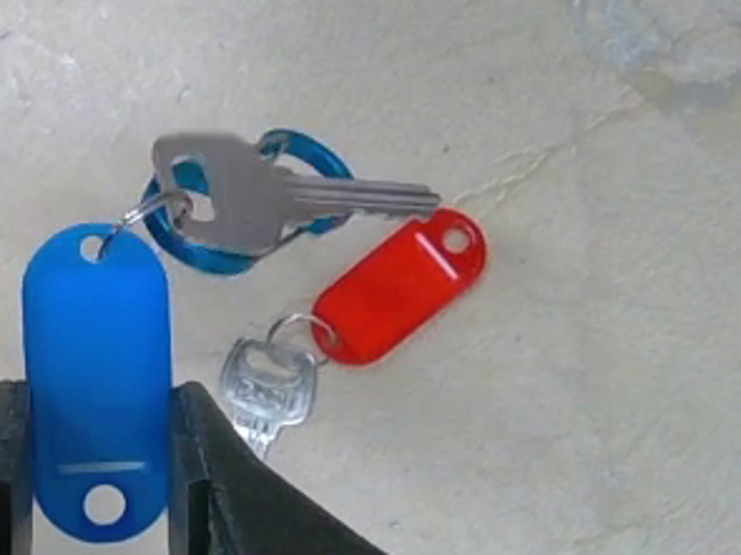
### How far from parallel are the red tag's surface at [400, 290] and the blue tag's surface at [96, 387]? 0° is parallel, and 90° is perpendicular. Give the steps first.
Normal (right, down, forward): (-0.05, -0.02, -1.00)
Other normal: (0.31, 0.09, -0.95)
Result: 22°.

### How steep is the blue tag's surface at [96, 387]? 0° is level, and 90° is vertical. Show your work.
Normal (right, down, forward): (0.31, 0.09, -0.95)
Up: (-0.04, 0.07, -1.00)
Result: 20°.

